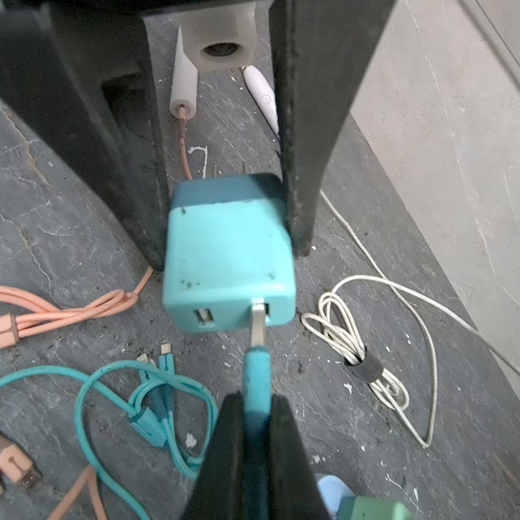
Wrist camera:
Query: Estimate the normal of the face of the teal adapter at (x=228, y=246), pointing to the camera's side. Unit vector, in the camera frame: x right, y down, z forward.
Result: x=-0.02, y=-0.44, z=-0.90
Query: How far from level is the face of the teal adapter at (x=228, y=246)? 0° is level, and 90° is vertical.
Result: 39°
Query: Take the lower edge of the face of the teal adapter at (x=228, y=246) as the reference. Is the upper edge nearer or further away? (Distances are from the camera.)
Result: further away
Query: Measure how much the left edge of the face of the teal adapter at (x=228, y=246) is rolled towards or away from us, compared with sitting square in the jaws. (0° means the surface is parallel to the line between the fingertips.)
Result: 1° away
